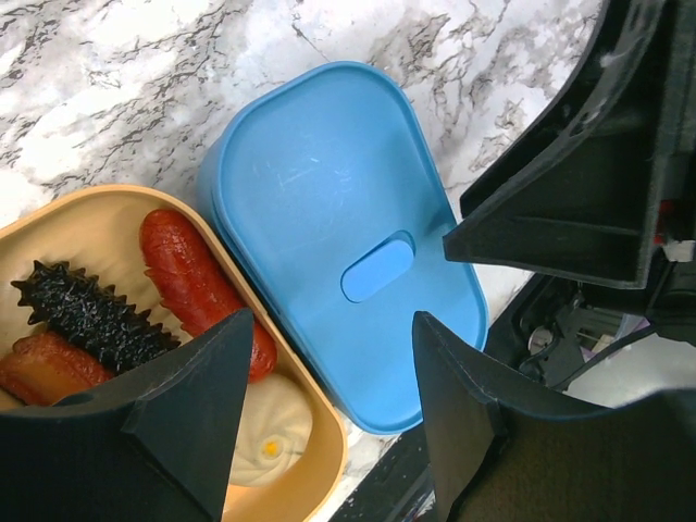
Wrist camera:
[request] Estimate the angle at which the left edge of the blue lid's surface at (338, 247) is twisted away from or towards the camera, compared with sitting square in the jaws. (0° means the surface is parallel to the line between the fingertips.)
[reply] 31 deg towards
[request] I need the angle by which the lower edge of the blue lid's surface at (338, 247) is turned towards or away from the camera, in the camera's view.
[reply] 7 deg away
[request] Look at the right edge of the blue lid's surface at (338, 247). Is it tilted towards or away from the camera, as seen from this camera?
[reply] away
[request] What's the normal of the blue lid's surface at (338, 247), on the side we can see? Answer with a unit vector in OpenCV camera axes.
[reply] (0.51, 0.14, -0.85)
